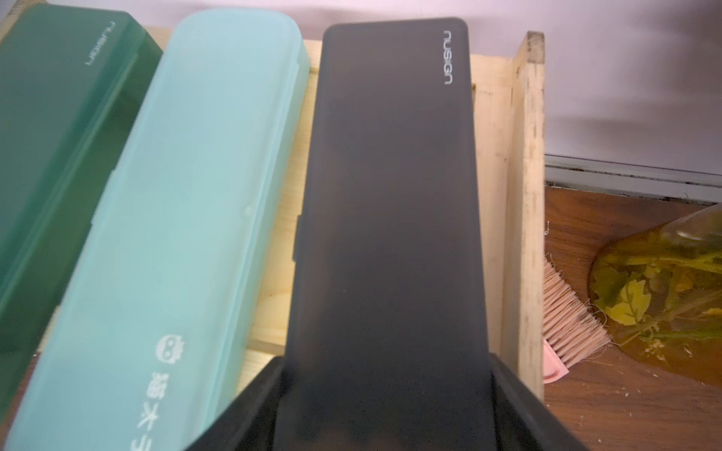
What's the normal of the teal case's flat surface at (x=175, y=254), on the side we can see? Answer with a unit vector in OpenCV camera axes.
[-0.09, -0.31, -0.95]
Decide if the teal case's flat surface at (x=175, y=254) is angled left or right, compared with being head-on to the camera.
Left.
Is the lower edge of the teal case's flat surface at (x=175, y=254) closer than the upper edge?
Yes.
